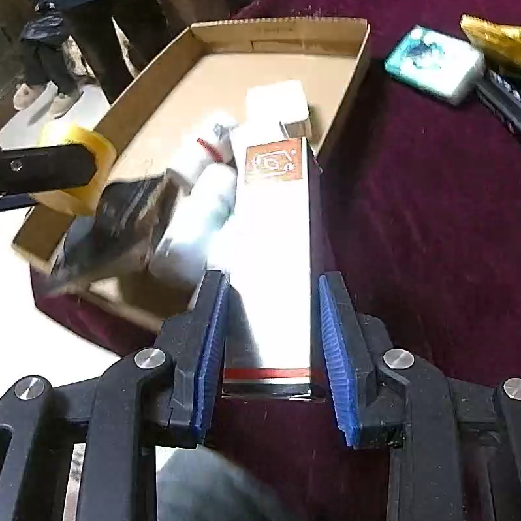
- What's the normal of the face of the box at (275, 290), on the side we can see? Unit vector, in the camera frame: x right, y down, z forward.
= (-0.28, -0.42, -0.86)
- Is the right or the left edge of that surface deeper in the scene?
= The left edge.
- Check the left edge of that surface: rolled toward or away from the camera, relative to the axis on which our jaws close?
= Away from the camera.
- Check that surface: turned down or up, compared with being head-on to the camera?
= Up.
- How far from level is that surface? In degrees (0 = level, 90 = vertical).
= 4°.
